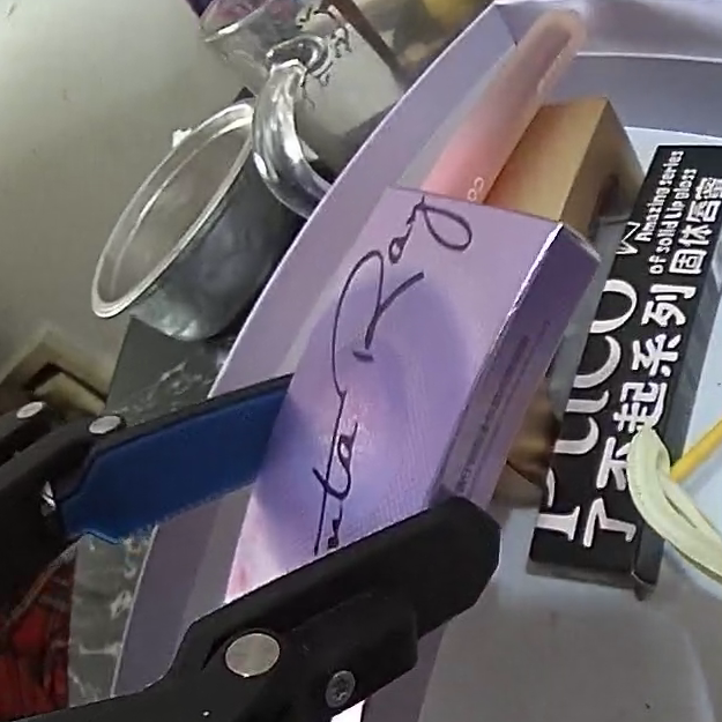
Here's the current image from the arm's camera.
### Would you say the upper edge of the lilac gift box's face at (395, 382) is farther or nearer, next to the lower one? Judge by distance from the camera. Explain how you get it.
Normal (right, down, forward): x=-0.72, y=-0.28, z=-0.64
Result: farther

